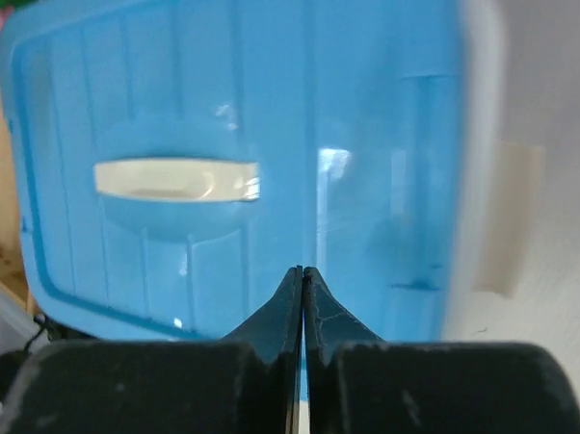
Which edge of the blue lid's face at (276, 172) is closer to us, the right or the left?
the right edge
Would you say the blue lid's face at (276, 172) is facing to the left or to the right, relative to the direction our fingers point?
to the left
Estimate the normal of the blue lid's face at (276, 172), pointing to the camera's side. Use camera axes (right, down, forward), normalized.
(-0.48, 0.19, -0.86)
